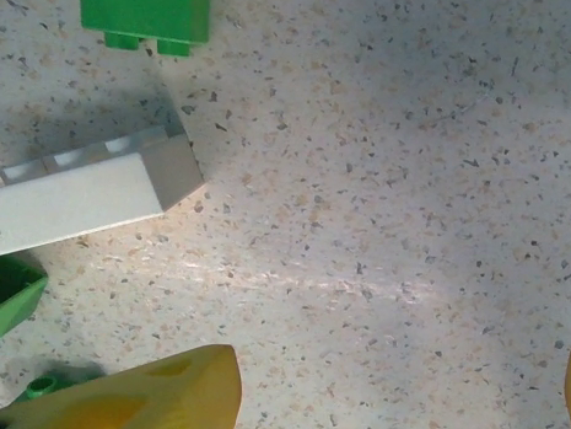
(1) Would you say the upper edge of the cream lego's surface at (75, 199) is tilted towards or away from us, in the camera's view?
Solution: Towards.
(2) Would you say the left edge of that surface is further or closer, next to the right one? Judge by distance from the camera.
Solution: Further.
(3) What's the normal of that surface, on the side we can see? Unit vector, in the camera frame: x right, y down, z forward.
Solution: [-0.21, 0.32, -0.92]
